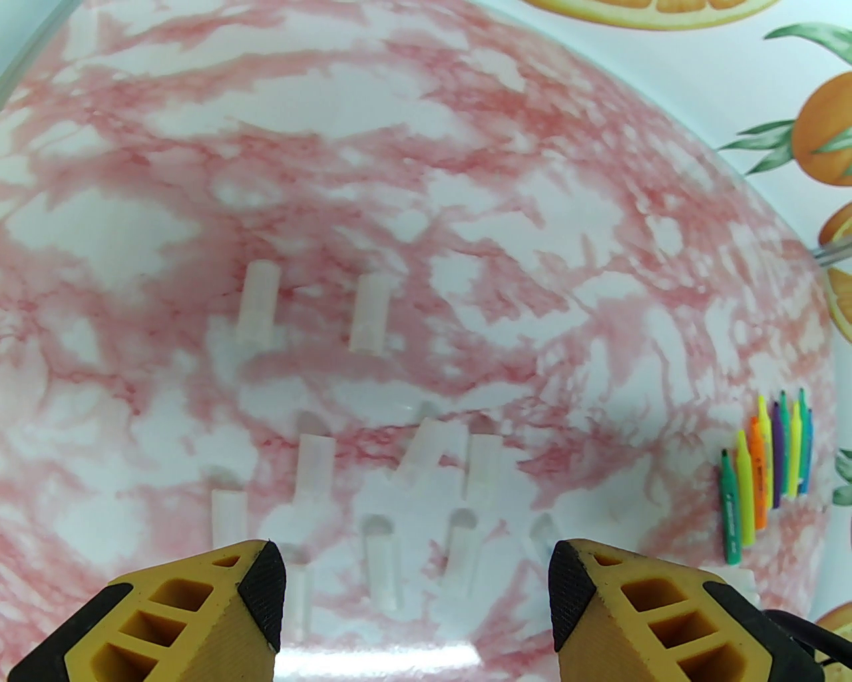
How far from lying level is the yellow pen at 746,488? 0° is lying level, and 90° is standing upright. 1 deg
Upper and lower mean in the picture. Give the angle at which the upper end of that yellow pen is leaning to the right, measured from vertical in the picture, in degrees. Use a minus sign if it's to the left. -4
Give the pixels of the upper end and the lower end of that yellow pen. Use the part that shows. 740,430 and 748,546
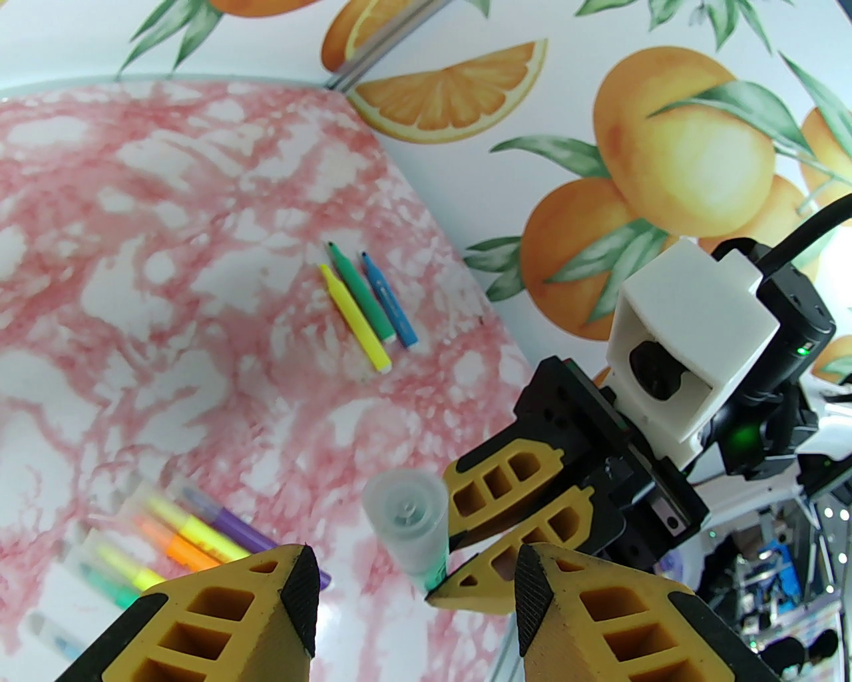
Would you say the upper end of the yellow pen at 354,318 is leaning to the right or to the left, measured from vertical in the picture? left
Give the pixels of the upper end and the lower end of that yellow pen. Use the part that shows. 322,264 and 387,372
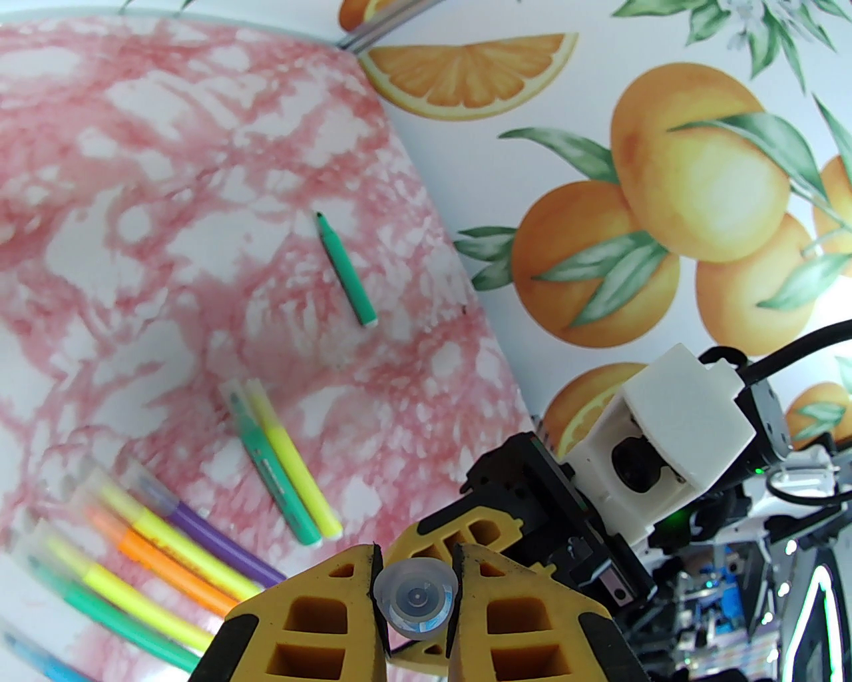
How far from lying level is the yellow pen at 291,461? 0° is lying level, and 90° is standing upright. 1 deg
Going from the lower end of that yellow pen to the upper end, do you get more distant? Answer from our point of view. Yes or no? no
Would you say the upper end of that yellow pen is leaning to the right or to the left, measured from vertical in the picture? left
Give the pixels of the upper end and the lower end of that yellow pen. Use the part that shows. 249,380 and 338,539
